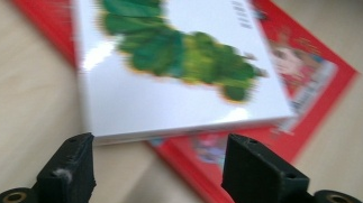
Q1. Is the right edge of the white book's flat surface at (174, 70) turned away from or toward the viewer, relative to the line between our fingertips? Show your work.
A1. Normal (right, down, forward): [0.32, -0.46, -0.83]
Line between the fingertips: [0.98, 0.01, 0.17]
Result: away

